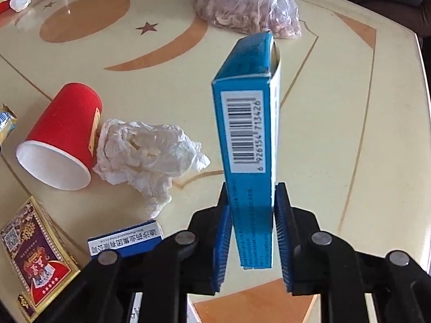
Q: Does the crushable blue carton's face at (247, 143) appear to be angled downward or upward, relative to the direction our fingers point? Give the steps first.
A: Normal (right, down, forward): x=-0.19, y=0.63, z=-0.75
Fingers: x=0.14, y=-0.39, z=0.91
Result: Down
